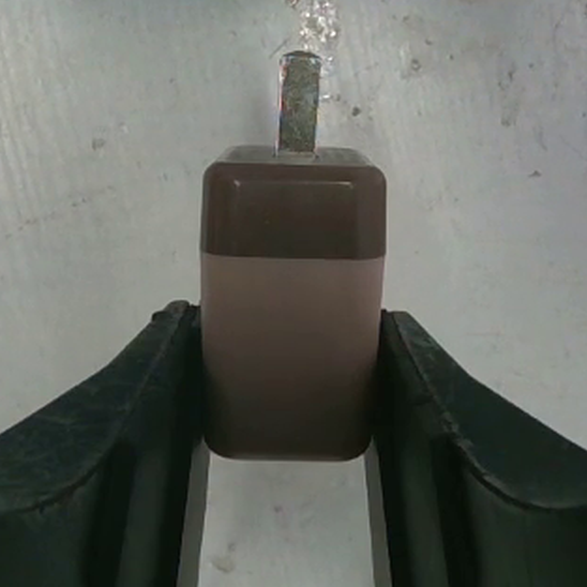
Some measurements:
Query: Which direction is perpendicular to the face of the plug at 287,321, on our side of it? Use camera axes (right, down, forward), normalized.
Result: (0.03, 0.29, -0.96)
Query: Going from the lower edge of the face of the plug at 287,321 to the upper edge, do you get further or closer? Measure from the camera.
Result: closer
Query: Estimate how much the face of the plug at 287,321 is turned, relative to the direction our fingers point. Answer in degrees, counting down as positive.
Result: -38
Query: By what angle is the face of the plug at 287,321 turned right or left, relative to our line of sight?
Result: 1° right
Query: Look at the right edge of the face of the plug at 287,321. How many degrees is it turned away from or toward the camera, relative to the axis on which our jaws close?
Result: 2° away from the camera
